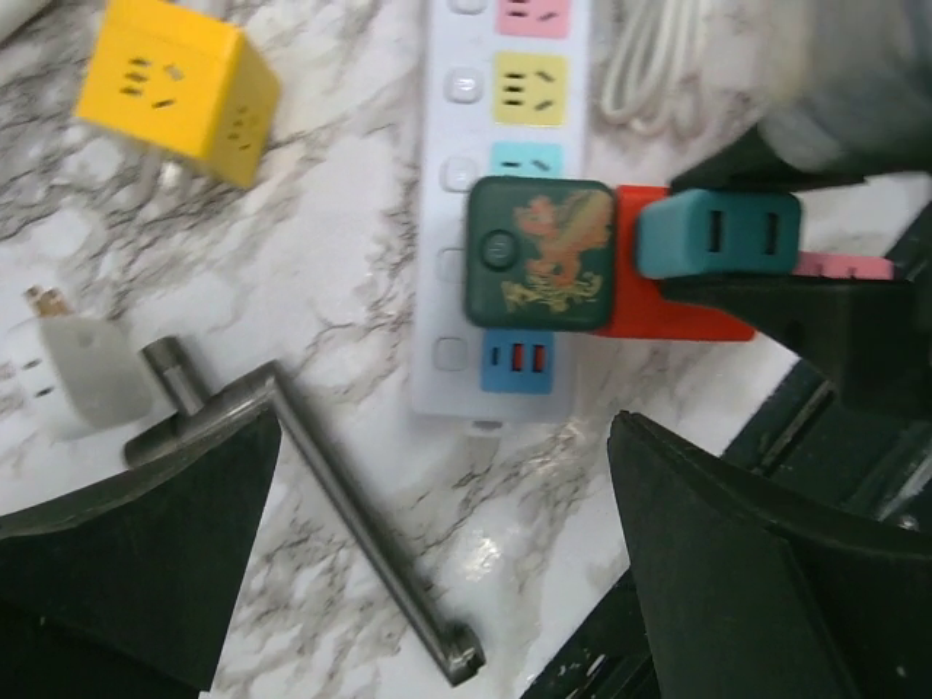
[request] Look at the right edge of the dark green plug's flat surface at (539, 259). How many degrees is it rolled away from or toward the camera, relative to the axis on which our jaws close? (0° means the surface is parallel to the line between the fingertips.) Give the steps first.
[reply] Normal (right, down, forward): (-0.01, 0.04, -1.00)
Line between the fingertips: (1.00, 0.00, -0.01)
Result: 0°
